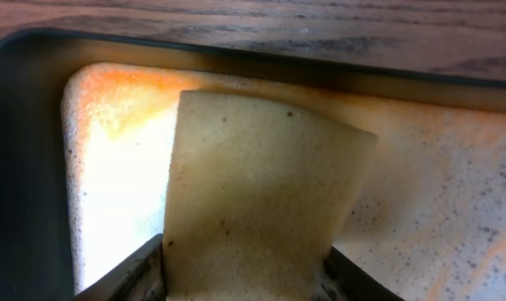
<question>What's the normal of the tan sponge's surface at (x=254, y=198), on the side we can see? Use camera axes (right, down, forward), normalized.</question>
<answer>[-0.01, 0.16, -0.99]</answer>
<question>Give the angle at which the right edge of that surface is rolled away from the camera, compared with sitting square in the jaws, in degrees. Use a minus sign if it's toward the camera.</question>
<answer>-4</answer>
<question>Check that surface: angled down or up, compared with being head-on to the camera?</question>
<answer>down</answer>
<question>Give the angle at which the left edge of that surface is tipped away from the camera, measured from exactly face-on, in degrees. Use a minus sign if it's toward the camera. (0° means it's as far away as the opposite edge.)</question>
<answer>1</answer>
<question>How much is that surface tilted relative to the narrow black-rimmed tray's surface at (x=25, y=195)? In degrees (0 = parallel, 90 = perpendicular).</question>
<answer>80°</answer>
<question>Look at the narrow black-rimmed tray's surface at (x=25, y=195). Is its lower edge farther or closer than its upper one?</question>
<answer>farther</answer>
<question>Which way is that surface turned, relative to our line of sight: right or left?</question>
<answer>right</answer>
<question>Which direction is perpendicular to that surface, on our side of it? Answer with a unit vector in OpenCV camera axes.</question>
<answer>[0.97, 0.17, -0.15]</answer>
